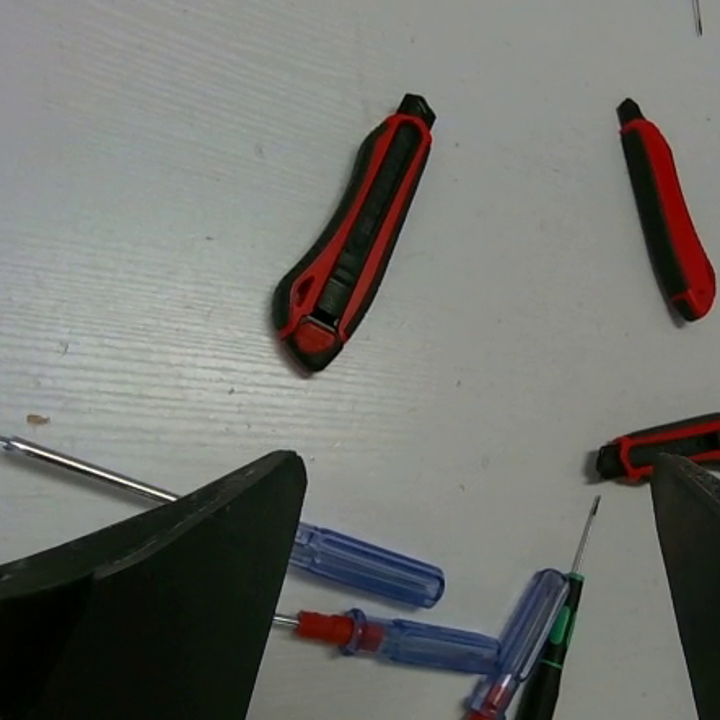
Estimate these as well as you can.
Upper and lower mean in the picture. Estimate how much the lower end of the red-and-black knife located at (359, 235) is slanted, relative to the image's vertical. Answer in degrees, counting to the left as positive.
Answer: 27
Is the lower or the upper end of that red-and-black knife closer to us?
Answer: lower
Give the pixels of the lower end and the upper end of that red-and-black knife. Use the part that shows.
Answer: (295, 363) and (427, 101)
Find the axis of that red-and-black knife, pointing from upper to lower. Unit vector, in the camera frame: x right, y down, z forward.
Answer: [-0.39, 0.86, -0.33]
